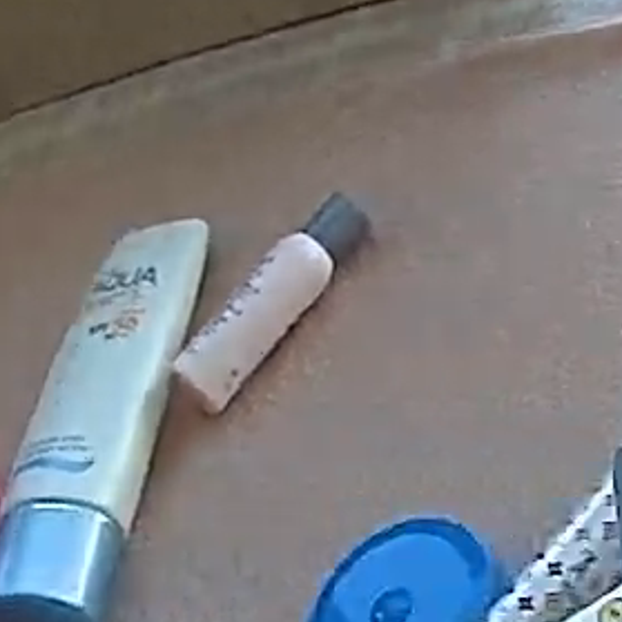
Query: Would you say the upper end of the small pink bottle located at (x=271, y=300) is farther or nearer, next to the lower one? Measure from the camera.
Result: Farther
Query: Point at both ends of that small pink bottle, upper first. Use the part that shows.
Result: (x=357, y=205) and (x=188, y=397)
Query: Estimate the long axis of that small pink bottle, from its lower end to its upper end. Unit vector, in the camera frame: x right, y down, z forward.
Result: [0.65, -0.71, 0.27]
